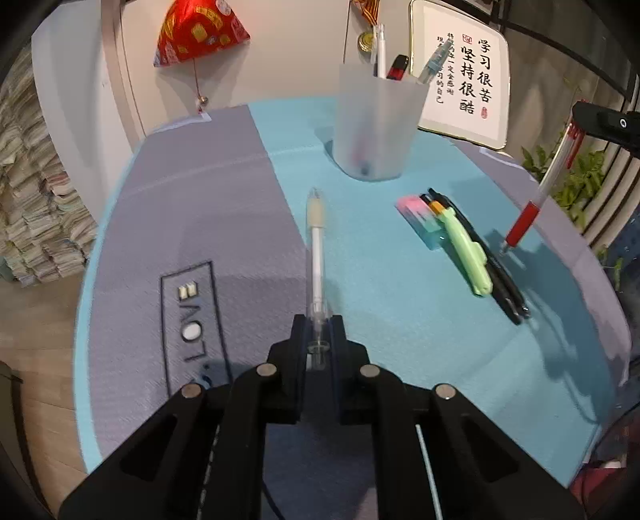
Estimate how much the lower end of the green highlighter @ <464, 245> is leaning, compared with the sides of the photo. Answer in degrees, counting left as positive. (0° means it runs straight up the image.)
-30

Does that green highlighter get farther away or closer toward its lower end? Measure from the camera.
closer

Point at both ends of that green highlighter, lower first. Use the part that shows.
<489, 294> and <435, 199>

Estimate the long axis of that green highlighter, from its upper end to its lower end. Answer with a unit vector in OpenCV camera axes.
x=0.37, y=0.86, z=-0.35

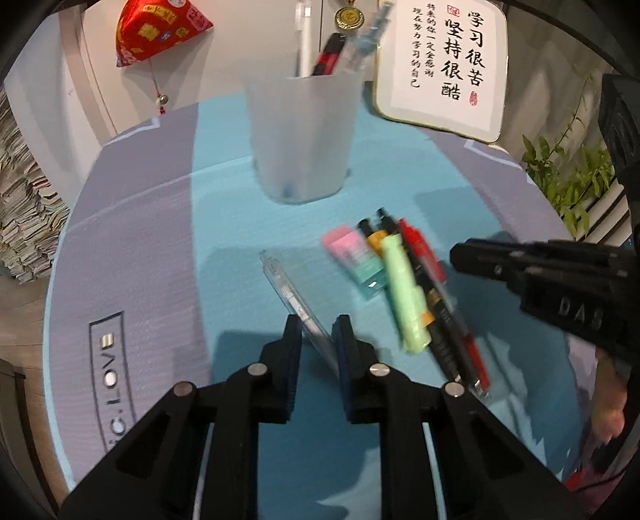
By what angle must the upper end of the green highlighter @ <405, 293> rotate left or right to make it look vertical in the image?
turn it 15° right

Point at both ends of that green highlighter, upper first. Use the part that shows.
<388, 235> and <420, 352>

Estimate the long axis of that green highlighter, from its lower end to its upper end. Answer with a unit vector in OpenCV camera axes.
x=-0.21, y=-0.93, z=0.29

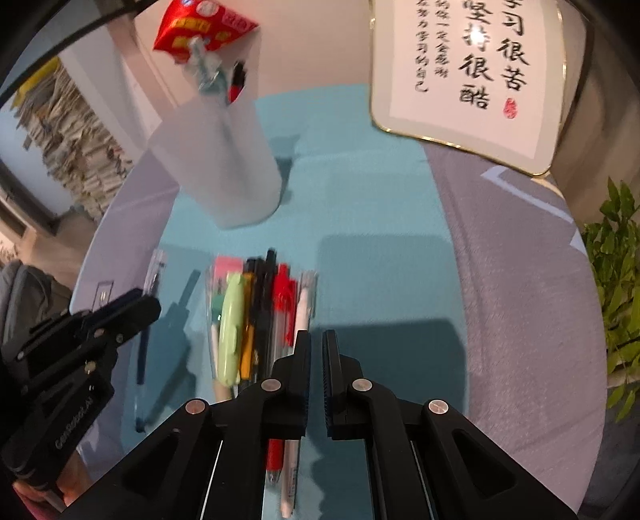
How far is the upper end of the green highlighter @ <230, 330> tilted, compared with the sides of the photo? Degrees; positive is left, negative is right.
-4

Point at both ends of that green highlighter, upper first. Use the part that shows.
<236, 272> and <228, 387>

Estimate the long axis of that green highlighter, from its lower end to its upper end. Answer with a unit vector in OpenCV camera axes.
x=0.04, y=-0.94, z=0.33

